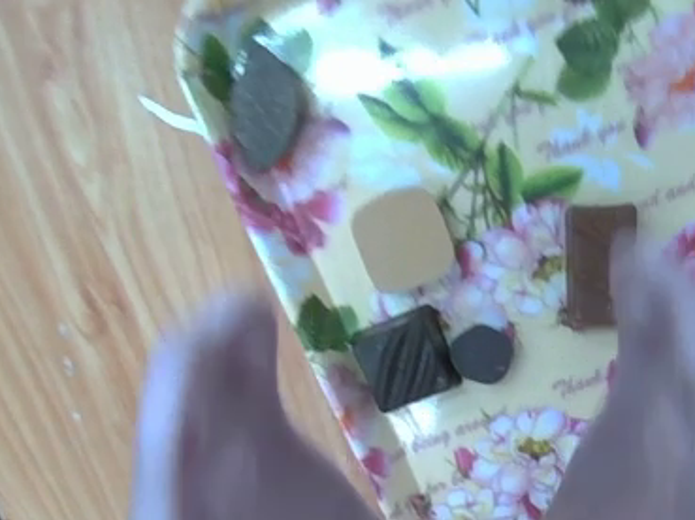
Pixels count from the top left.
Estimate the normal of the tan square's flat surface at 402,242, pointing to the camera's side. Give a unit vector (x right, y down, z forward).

(-0.22, 0.01, -0.98)

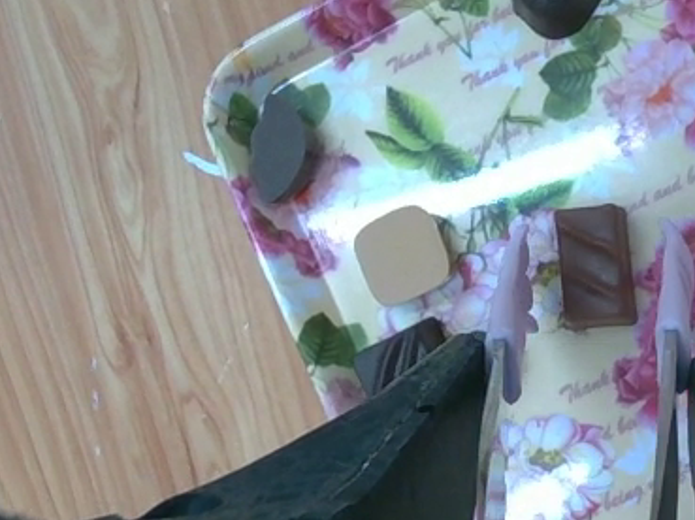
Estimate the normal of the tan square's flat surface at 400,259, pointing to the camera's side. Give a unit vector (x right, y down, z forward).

(-0.41, -0.06, -0.91)

